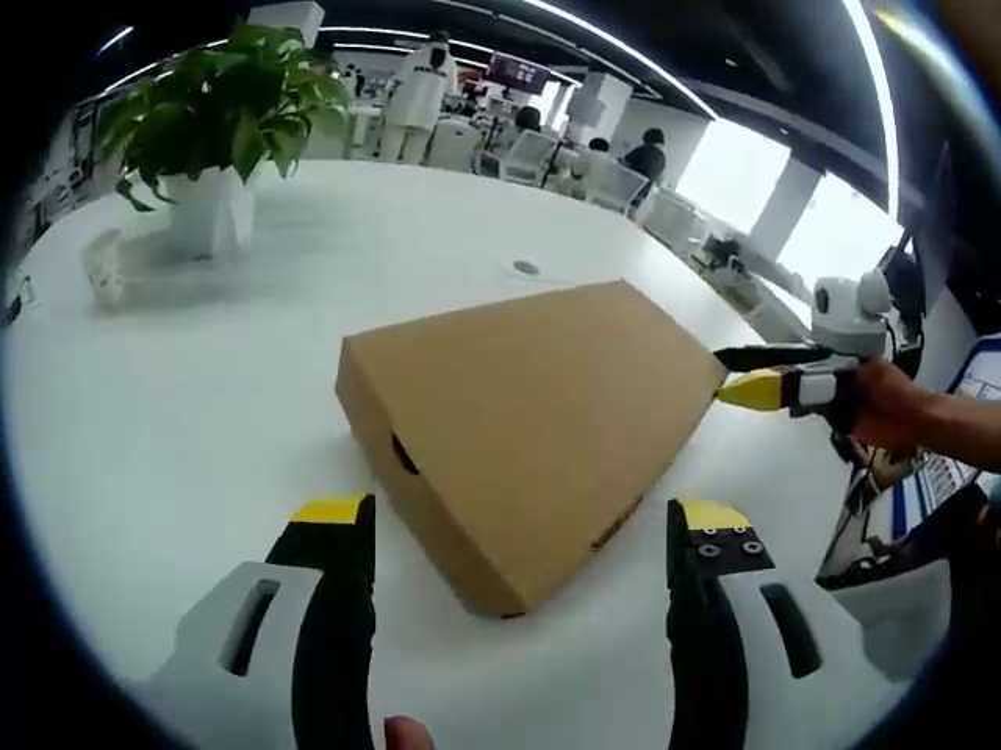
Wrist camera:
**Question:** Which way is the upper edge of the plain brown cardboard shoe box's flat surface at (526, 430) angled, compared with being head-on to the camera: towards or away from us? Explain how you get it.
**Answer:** Normal (right, down, forward): (0.29, -0.66, -0.69)
Result: Away from us.

